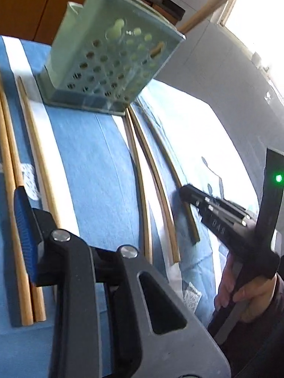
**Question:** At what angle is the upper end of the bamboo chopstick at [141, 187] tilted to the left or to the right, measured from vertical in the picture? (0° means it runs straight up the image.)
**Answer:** 8° left

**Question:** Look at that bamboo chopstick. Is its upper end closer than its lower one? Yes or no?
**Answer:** No

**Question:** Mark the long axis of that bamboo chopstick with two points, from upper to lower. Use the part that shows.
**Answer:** [125, 112] and [147, 264]

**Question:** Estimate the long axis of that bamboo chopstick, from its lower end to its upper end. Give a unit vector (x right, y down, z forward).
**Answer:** x=-0.16, y=-0.86, z=0.49

